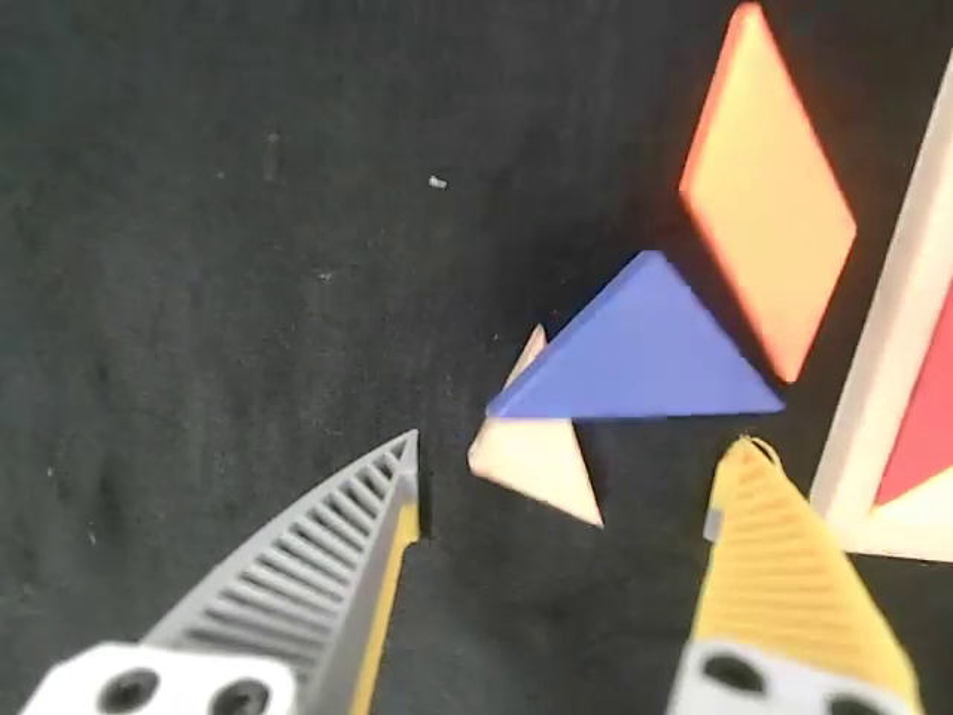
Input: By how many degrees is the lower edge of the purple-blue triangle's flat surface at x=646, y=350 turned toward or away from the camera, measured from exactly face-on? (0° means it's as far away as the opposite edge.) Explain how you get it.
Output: Normal (right, down, forward): [0.09, 0.27, -0.96]
Result: away by 16°
